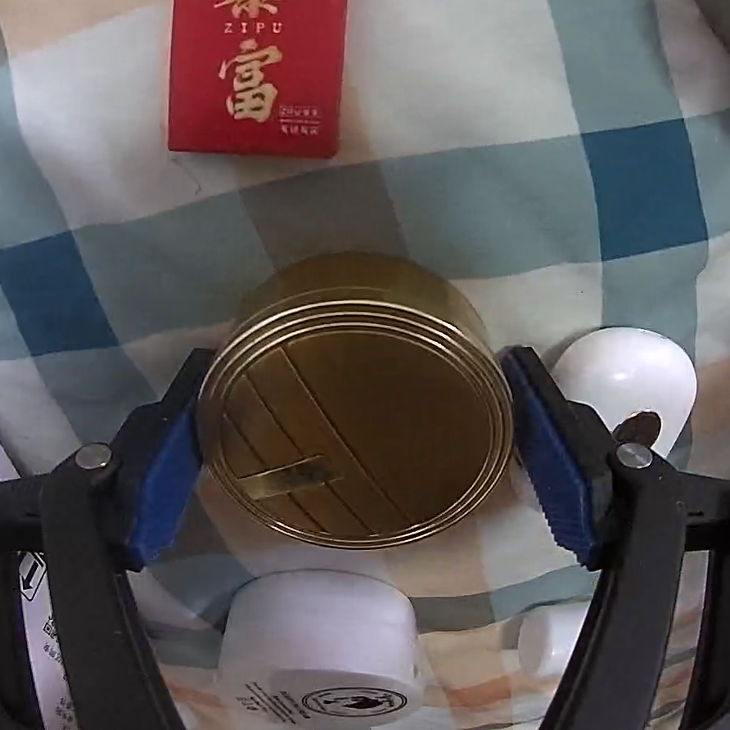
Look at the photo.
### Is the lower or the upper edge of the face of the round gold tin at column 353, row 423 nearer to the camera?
upper

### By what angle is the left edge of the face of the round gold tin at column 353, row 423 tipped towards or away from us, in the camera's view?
1° away

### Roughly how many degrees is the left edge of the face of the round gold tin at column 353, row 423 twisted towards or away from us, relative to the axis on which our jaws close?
1° away

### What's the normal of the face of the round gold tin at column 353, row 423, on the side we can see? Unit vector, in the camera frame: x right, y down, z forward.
x=0.00, y=0.43, z=-0.90

